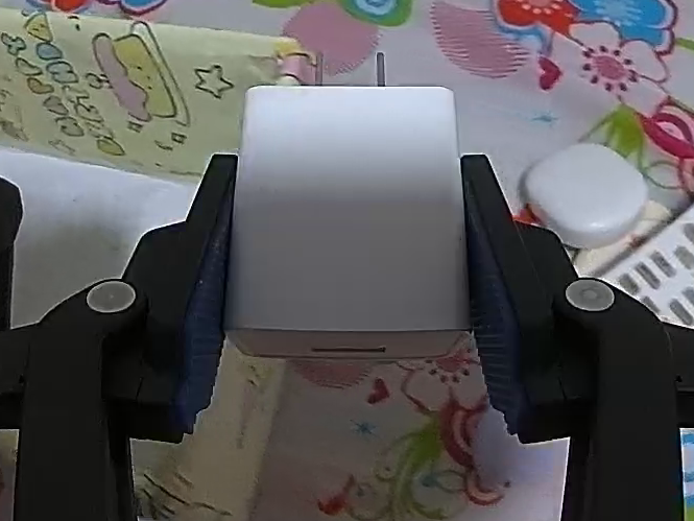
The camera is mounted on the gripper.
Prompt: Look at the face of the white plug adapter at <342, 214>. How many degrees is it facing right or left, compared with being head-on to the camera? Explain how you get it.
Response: Normal (right, down, forward): [-0.06, -0.26, -0.96]
Result: 4° left

